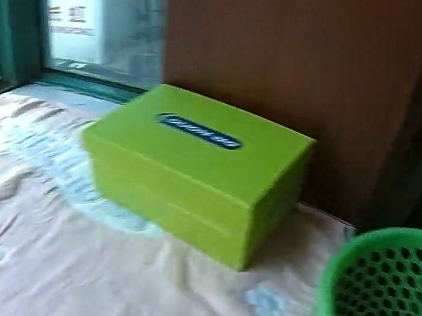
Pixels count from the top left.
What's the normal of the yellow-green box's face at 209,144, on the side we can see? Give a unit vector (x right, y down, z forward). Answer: [0.04, -0.80, -0.59]
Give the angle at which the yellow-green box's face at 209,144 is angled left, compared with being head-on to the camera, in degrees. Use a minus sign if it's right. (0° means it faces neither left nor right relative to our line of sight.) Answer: -4
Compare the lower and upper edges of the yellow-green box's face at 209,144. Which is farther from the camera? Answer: upper
